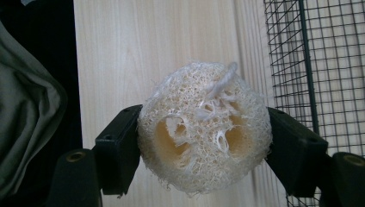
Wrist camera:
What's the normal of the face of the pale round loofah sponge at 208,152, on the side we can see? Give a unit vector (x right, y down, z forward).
x=-0.01, y=0.20, z=-0.98

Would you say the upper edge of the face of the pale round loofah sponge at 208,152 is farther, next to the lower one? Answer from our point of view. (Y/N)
N

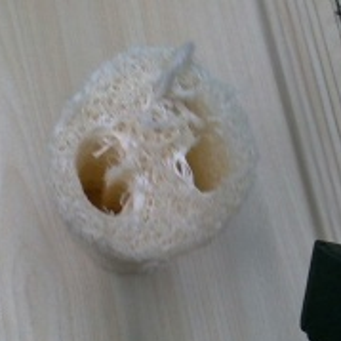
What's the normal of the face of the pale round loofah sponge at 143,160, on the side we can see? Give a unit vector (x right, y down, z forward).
x=0.15, y=-0.07, z=-0.99

